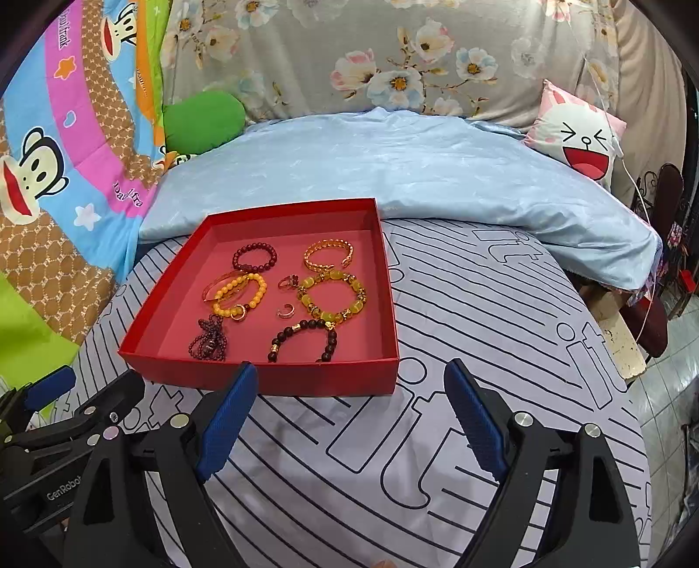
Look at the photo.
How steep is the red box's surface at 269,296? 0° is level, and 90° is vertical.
0 degrees

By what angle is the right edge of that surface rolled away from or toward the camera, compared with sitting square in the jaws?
toward by 3 degrees

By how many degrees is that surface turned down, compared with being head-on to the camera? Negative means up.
-47

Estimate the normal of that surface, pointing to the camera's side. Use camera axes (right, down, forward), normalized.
(-0.06, -0.74, -0.67)

